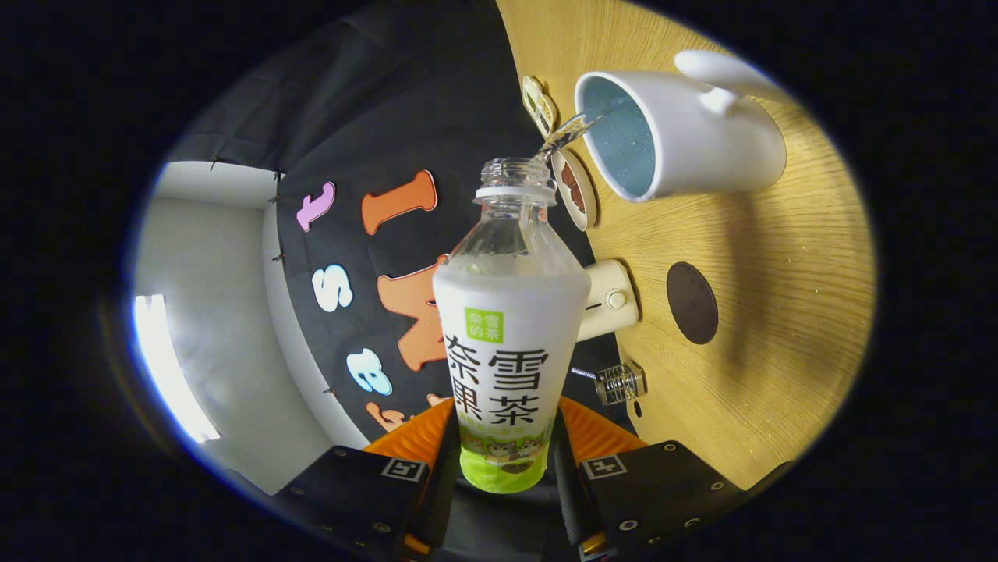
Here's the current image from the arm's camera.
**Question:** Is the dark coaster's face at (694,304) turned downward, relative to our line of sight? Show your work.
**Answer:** Normal (right, down, forward): [-0.95, 0.30, 0.10]
Result: yes

